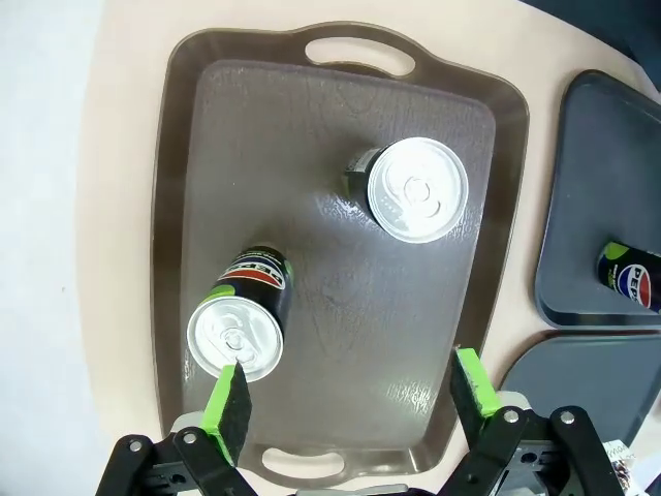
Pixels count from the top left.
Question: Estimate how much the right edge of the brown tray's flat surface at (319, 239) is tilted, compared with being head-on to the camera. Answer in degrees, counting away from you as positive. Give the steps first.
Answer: Normal (right, down, forward): [0.07, 0.23, -0.97]
Result: 2

